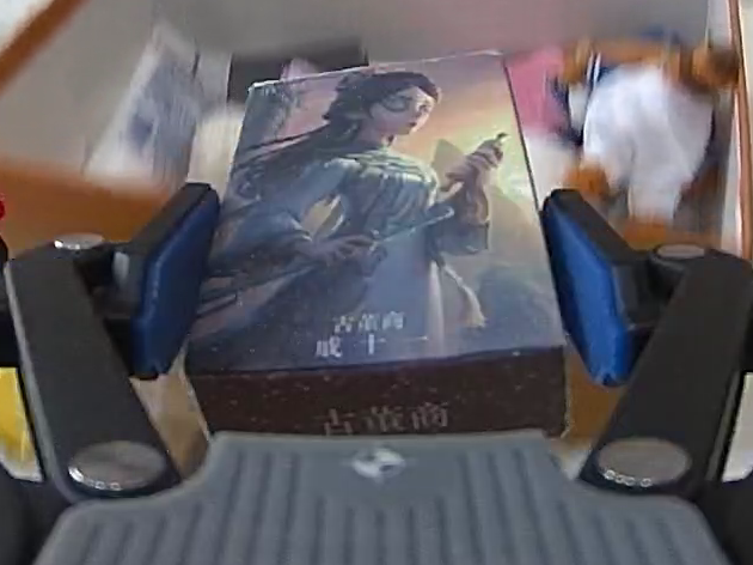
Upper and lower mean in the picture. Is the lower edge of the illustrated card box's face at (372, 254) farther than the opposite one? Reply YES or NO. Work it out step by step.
Normal (right, down, forward): x=-0.15, y=-0.64, z=-0.76
Result: NO

